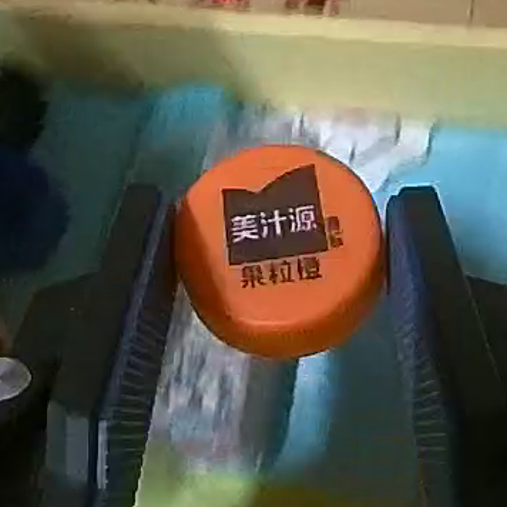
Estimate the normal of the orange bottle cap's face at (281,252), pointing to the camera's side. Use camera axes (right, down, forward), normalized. x=-0.12, y=-0.37, z=-0.92
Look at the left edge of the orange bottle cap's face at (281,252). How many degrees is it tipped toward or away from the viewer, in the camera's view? away by 6°
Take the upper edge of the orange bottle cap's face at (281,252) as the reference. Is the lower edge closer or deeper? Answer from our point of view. closer
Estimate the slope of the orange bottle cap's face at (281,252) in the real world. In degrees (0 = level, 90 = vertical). 9°
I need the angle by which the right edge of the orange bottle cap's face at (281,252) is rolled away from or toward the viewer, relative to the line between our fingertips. toward by 5°
